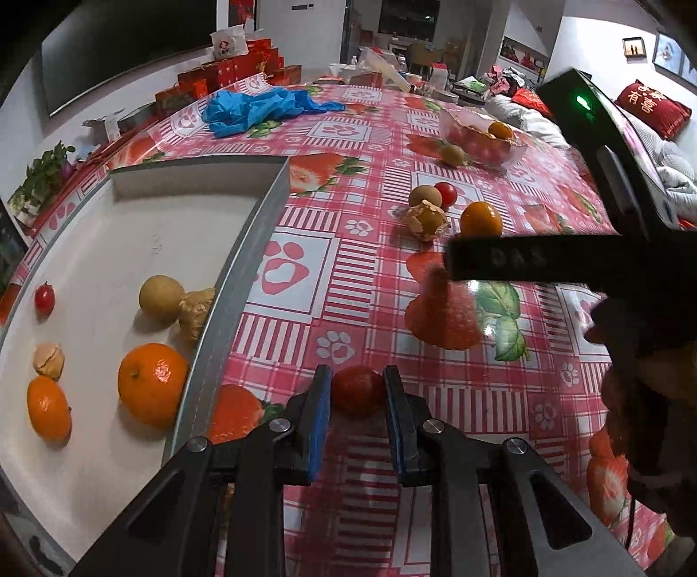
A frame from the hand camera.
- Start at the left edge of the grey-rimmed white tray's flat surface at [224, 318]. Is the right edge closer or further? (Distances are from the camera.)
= further
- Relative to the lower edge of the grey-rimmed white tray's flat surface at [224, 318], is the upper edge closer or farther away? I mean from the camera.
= closer
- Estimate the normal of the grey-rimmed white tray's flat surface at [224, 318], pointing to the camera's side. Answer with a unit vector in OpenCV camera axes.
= [0.99, 0.15, 0.05]
